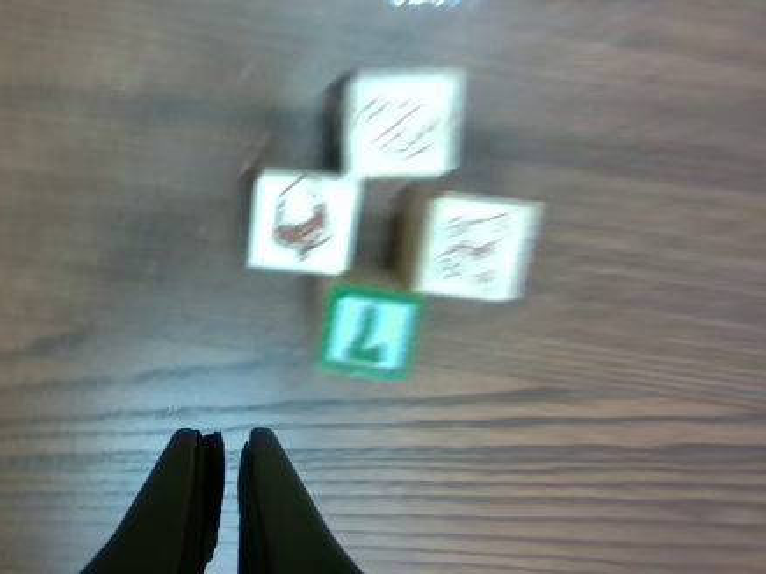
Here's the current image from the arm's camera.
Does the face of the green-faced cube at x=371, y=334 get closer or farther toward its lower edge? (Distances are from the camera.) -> Farther.
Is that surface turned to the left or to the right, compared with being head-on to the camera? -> To the right.
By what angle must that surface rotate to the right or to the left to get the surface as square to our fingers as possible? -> Turn it to the right by 5 deg.
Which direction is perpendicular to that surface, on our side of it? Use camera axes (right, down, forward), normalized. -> [0.19, 0.32, -0.93]
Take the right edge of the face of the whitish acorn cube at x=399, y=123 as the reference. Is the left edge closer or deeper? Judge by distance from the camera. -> Closer.
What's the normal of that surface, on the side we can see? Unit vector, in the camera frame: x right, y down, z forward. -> [0.22, 0.28, -0.93]
